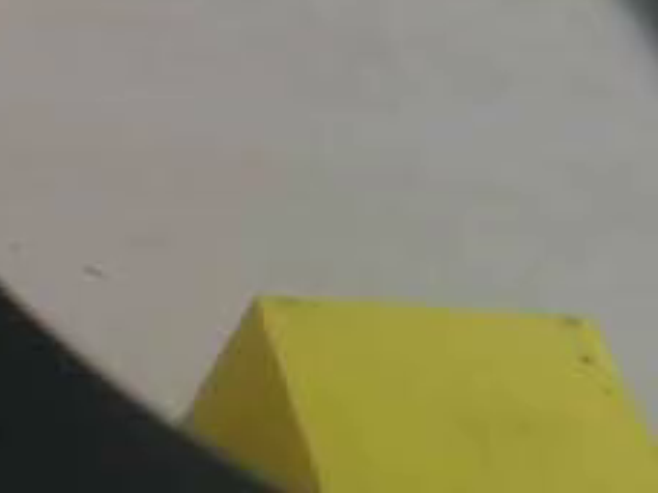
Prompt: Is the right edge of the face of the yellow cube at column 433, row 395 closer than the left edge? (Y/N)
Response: N

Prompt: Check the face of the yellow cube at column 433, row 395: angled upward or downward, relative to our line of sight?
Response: upward

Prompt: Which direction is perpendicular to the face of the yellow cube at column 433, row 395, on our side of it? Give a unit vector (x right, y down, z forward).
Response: (0.34, -0.61, -0.72)

